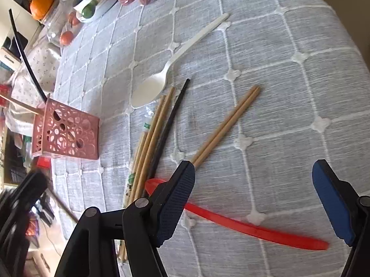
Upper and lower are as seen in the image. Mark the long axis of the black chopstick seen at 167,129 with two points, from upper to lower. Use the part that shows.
188,78 and 149,180
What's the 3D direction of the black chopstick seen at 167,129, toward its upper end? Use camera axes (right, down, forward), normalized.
x=0.37, y=-0.92, z=-0.08
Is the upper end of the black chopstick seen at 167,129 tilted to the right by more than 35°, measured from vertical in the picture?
No.
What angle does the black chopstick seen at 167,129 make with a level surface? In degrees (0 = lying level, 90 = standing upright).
1°.
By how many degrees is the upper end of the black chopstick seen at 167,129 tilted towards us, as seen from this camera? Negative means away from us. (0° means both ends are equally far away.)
4
